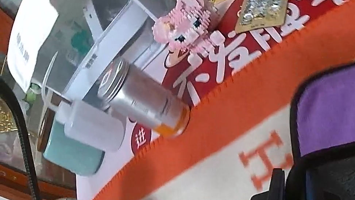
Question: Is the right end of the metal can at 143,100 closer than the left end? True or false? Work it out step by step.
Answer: Ends: right 185,127; left 104,72
Axis, left to right (right, down, forward): [0.72, 0.49, 0.49]
Result: false

